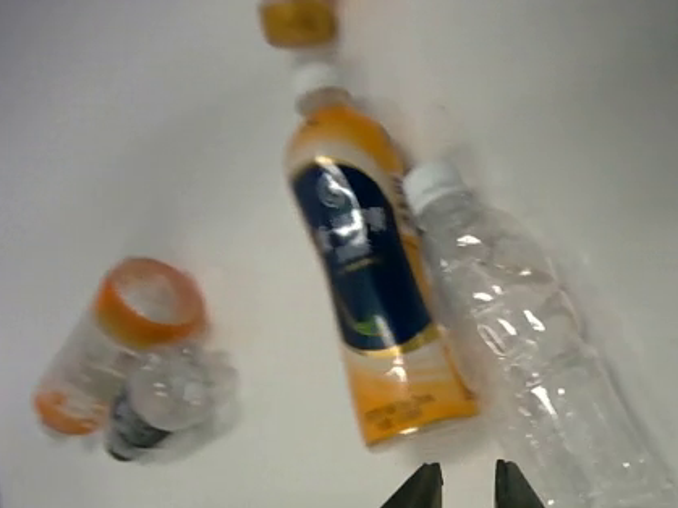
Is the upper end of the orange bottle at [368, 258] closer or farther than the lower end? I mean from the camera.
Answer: farther
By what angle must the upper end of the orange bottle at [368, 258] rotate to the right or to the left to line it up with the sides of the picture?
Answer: turn it right by 15 degrees
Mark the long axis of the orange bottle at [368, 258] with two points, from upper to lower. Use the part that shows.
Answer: [315, 60] and [415, 432]
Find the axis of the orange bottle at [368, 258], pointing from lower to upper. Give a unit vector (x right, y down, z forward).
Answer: x=-0.22, y=-0.91, z=0.35
